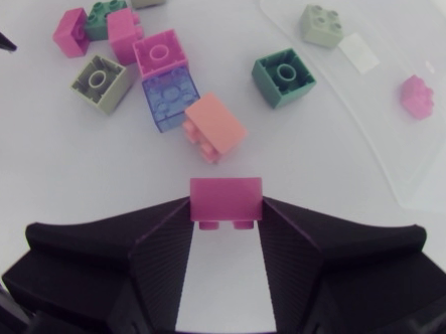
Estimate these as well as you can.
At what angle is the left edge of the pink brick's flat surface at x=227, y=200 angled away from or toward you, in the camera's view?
Away from me by 2°.
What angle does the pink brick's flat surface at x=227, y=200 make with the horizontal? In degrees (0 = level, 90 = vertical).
10°.
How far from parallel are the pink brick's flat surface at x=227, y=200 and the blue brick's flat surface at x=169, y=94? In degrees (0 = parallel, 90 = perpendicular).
9°.
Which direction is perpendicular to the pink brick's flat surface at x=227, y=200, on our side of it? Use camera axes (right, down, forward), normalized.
(-0.05, -0.05, -1.00)
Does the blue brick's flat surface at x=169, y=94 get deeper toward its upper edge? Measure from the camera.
Yes.
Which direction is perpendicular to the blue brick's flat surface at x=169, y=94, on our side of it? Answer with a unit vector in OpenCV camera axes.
(0.06, -0.14, -0.99)
